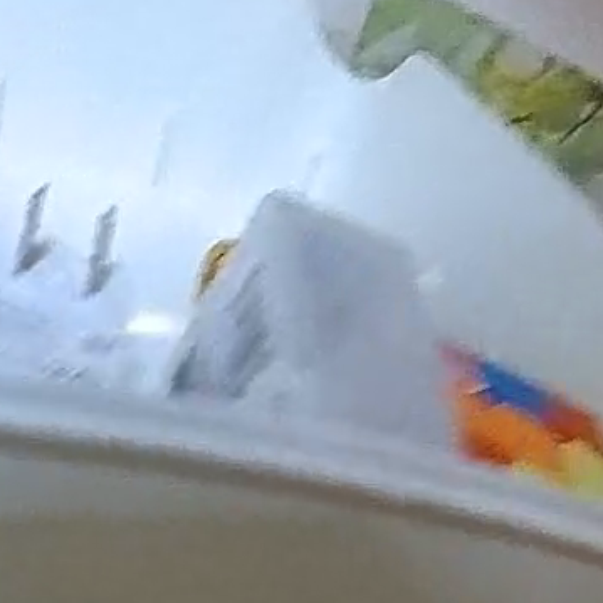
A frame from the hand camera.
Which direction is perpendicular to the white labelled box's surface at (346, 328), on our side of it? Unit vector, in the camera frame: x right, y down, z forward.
(0.34, -0.70, -0.63)

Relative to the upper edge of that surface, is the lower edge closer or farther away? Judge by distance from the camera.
Closer.

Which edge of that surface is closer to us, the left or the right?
Left.

